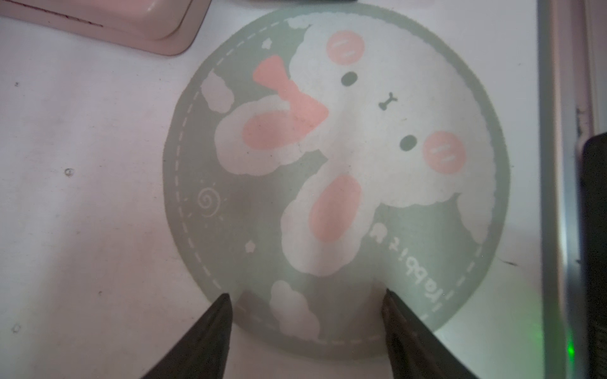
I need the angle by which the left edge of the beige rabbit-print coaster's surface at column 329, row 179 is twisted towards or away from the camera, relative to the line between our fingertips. Away by 4 degrees.
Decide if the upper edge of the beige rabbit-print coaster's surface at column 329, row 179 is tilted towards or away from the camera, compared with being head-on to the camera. Away.
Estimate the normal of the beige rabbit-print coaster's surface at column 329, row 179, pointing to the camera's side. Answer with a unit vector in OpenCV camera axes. [-0.07, -0.16, -0.98]
